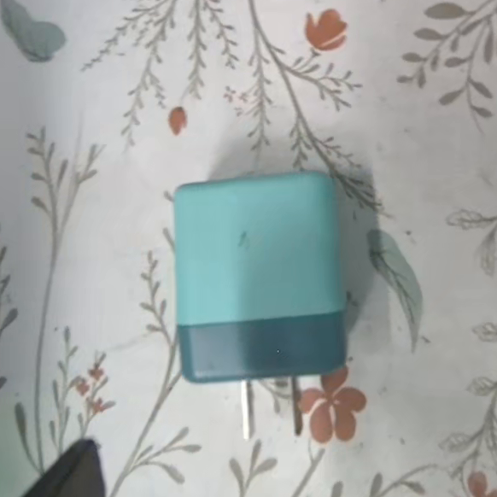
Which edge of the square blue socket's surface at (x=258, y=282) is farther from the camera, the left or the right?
the left edge
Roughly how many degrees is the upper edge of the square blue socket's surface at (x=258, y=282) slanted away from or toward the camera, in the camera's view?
toward the camera by 7 degrees
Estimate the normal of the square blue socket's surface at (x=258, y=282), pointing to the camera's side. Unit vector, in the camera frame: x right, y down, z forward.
x=-0.20, y=0.06, z=-0.98
